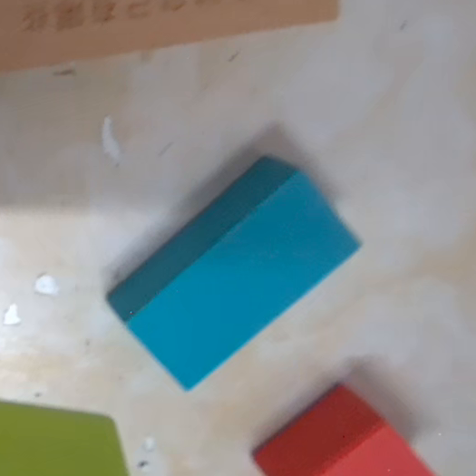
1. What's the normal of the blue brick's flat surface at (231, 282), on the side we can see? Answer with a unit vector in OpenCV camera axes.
[0.47, 0.32, -0.82]
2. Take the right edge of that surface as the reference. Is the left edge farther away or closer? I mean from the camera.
closer
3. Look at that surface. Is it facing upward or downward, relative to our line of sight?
down
